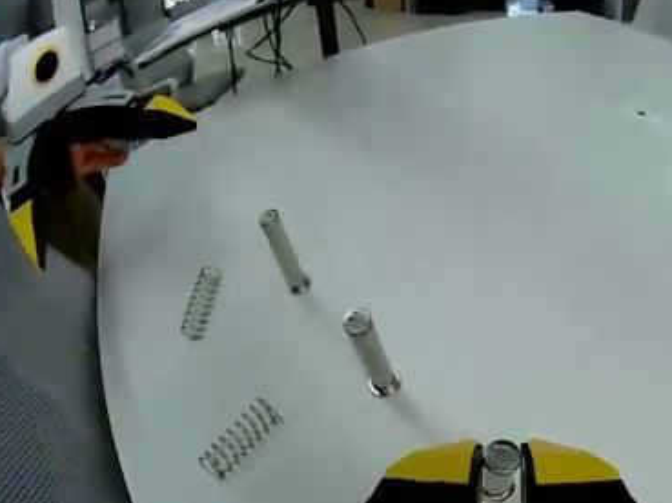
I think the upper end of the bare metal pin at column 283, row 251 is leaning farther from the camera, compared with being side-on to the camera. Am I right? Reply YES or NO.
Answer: NO
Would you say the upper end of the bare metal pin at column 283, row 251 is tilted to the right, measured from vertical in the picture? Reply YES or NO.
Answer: NO
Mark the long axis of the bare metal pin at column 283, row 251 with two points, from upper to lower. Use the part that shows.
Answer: column 265, row 211 and column 303, row 292
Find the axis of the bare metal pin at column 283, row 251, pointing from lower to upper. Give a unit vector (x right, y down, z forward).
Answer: (-0.25, -0.70, -0.67)
